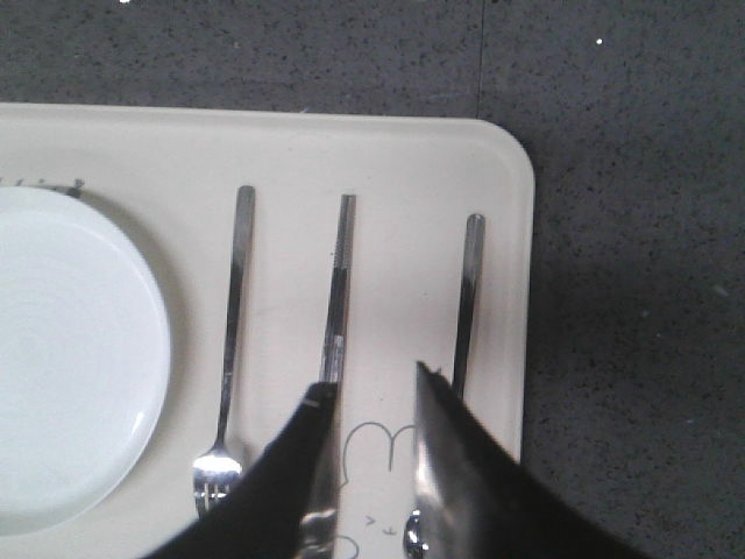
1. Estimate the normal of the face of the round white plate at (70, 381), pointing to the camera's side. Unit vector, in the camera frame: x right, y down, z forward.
x=-0.11, y=-0.09, z=-0.99
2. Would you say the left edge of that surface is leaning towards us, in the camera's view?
No
